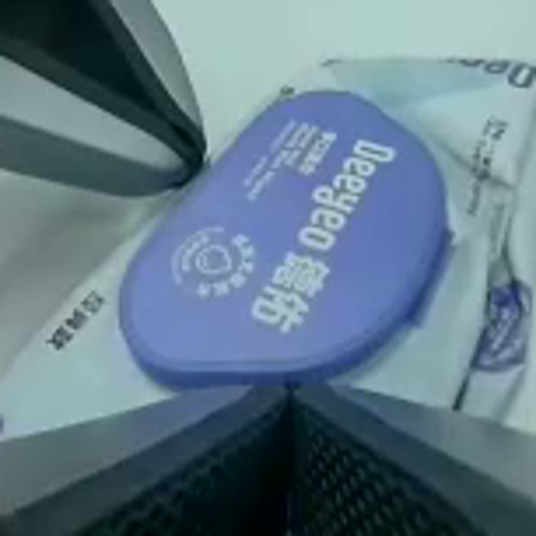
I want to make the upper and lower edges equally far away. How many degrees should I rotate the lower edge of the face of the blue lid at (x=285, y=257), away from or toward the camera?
Turn it 35 degrees away from the camera

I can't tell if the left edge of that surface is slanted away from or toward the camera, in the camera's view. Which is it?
Away

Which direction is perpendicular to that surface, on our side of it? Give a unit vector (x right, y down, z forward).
(-0.19, -0.55, -0.82)

